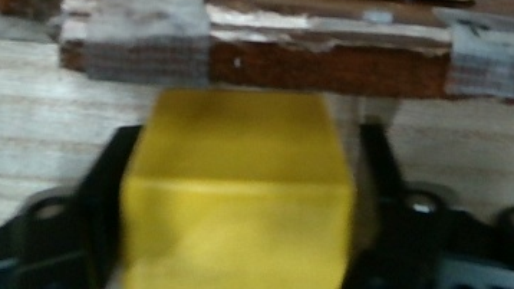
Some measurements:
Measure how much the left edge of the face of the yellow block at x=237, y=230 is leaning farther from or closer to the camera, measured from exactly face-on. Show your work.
Normal (right, down, forward): x=0.00, y=0.41, z=-0.91
Result: 2 deg farther

